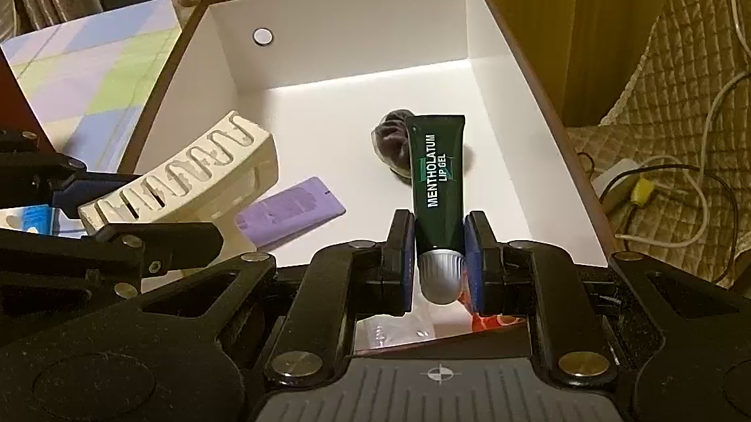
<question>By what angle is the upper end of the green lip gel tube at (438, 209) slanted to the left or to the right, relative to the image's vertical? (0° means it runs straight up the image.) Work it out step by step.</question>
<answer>Ends: upper (433, 115); lower (444, 303)
Result: Left by 3°.</answer>
